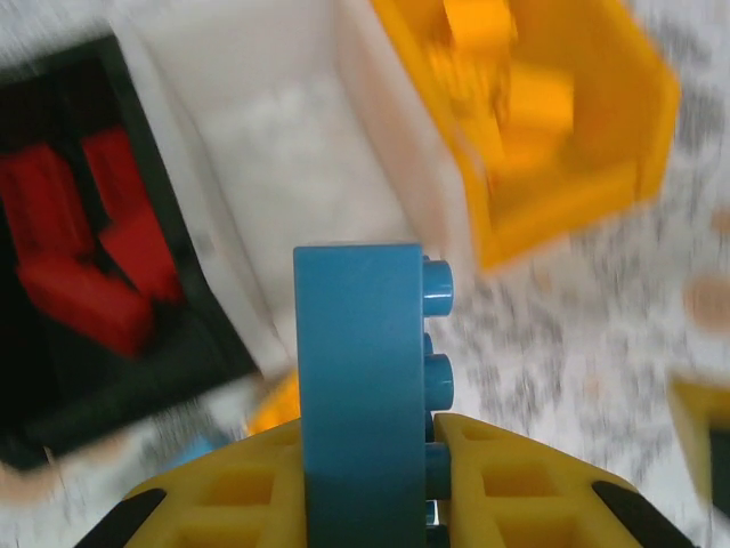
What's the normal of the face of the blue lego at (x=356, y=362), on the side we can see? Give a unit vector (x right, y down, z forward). [0.06, 0.08, -0.99]
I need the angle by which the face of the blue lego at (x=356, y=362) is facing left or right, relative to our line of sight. 2 degrees right.
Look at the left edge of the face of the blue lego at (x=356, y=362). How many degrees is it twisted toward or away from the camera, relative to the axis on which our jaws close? 5 degrees toward.
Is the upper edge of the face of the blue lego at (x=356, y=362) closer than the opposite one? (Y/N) Y
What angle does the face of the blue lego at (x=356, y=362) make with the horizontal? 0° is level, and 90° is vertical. 18 degrees.
